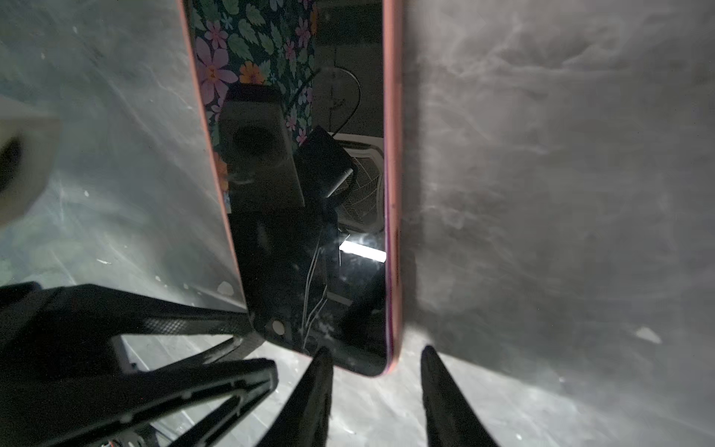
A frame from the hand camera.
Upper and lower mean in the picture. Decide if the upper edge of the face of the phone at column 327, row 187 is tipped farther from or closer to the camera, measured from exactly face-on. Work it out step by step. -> Normal (right, down, forward): (-0.34, 0.27, -0.90)
Result: Closer to the camera
